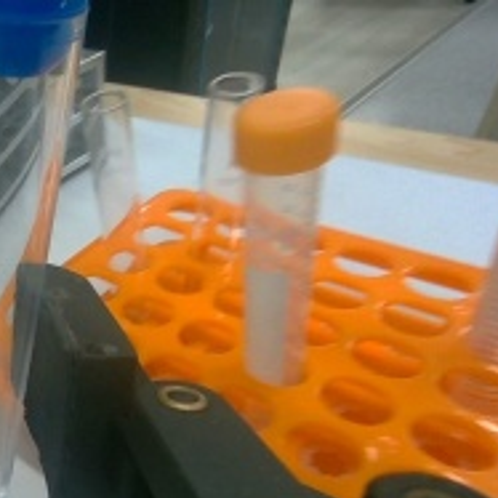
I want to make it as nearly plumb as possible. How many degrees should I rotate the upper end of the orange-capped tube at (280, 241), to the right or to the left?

turn it 8° to the right

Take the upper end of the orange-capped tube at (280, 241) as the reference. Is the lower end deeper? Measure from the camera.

yes

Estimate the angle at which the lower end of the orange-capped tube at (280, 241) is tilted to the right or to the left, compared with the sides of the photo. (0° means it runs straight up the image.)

3° to the left

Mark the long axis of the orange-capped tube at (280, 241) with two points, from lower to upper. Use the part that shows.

(272, 384) and (288, 89)

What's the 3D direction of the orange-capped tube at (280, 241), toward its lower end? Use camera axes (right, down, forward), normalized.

[0.01, 0.78, 0.62]

